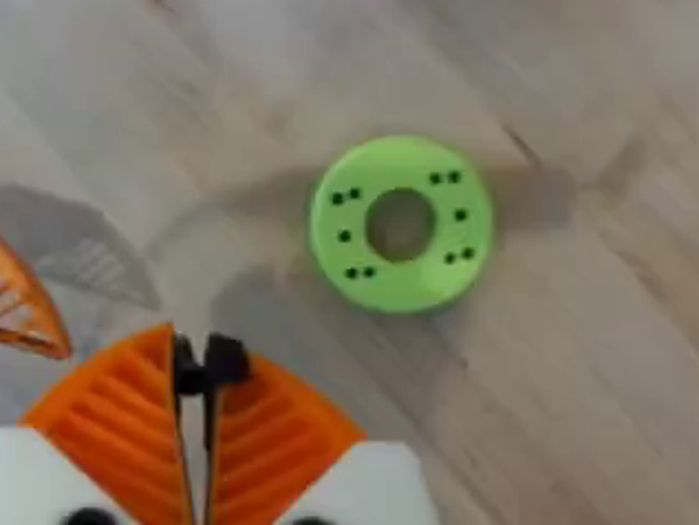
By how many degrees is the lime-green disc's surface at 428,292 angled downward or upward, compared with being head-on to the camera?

Downward by 7°.

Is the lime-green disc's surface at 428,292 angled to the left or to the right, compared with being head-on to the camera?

To the right.

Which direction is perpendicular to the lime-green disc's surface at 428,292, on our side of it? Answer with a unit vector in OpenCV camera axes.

(0.10, 0.09, -0.99)

